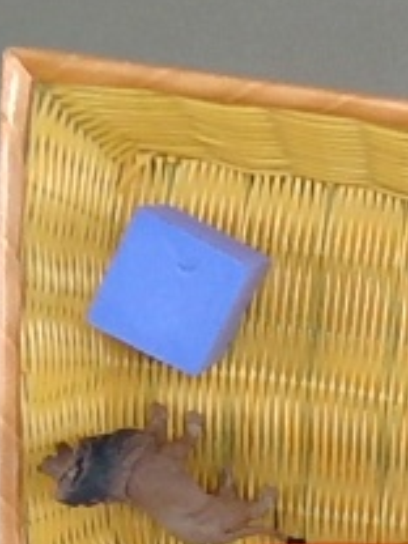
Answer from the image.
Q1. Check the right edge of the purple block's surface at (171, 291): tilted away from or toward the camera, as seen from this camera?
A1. toward the camera

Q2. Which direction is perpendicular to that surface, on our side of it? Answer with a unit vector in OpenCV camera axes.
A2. x=-0.24, y=0.04, z=-0.97

